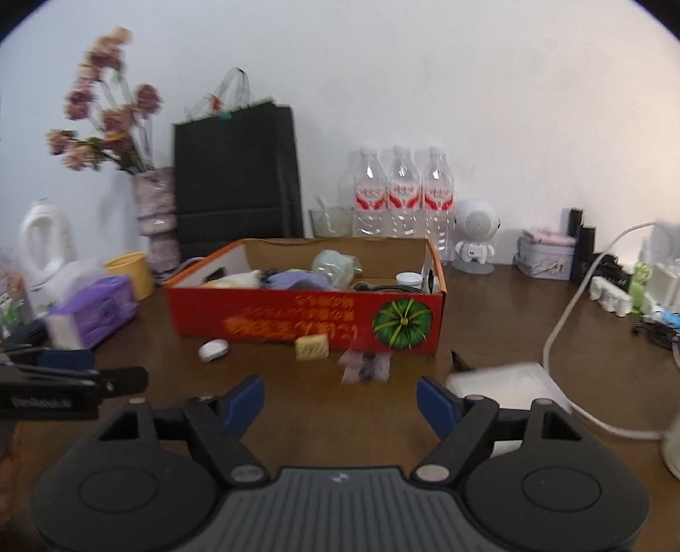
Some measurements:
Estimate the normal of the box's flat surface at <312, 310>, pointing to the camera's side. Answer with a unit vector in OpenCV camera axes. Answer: x=-0.19, y=0.37, z=-0.91
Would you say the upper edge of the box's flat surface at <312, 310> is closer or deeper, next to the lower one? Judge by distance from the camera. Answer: closer
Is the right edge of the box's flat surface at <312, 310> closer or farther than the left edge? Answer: closer
